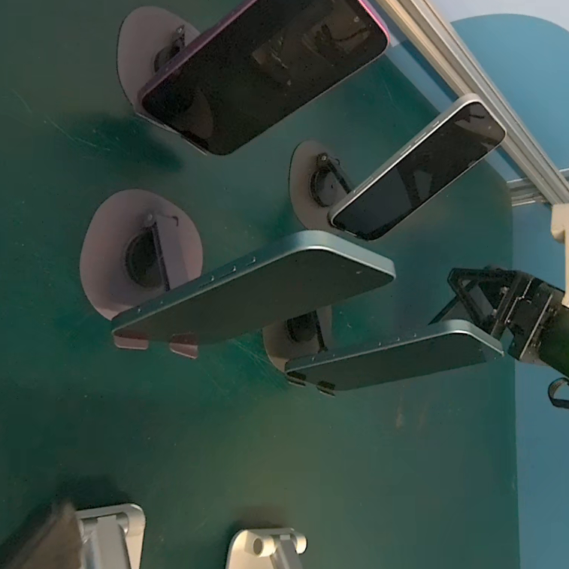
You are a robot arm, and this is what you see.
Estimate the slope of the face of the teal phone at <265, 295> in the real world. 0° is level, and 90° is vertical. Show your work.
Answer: Normal (right, down, forward): (0.08, 0.94, -0.33)
Up: (0.71, -0.06, -0.70)
Result: 77°
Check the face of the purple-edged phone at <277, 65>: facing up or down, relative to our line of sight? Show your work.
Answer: Normal (right, down, forward): (0.00, 0.90, -0.43)
Result: down
